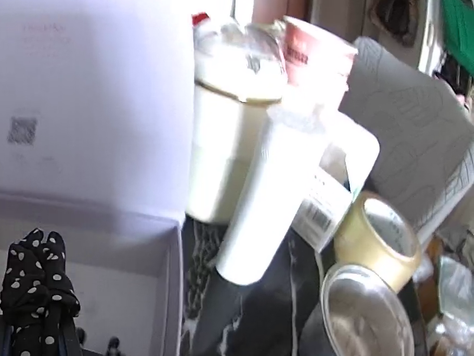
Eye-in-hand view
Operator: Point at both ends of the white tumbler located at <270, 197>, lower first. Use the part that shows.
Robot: <232, 283> and <298, 107>
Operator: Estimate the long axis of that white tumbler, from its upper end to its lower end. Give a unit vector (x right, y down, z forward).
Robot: x=-0.27, y=0.81, z=0.52
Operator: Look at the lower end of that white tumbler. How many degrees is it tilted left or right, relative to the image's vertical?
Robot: left by 21°
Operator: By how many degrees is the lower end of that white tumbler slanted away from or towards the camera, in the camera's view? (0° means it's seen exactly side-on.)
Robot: away by 34°
